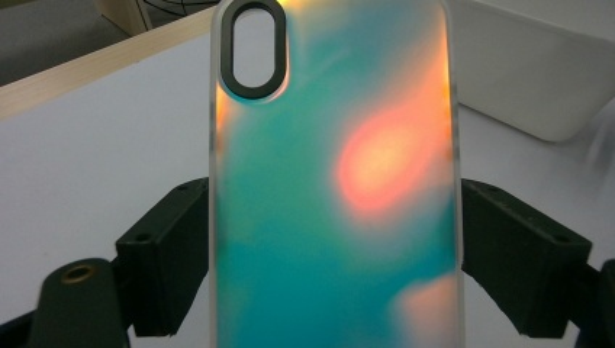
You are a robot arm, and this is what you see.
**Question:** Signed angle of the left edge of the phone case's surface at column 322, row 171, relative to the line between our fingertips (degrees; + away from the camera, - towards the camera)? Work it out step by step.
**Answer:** Normal (right, down, forward): x=0.01, y=-0.06, z=-1.00
Line between the fingertips: x=1.00, y=0.00, z=0.00
Result: -1

